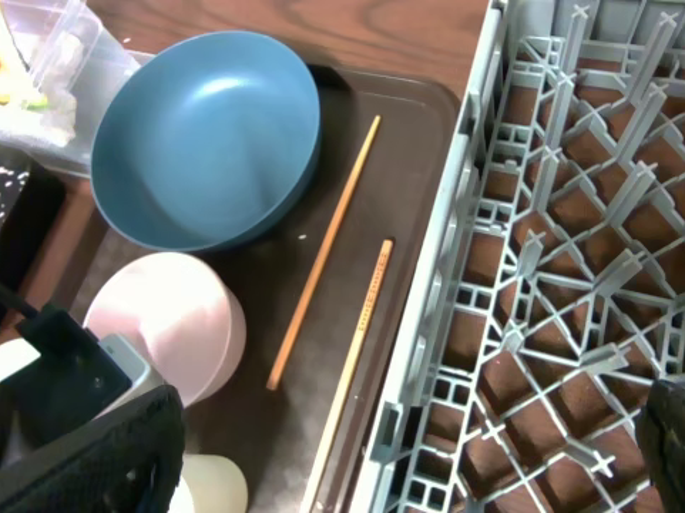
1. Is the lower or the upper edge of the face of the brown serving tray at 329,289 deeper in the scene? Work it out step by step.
Normal (right, down, forward): (-0.30, -0.30, -0.91)
Result: The upper edge
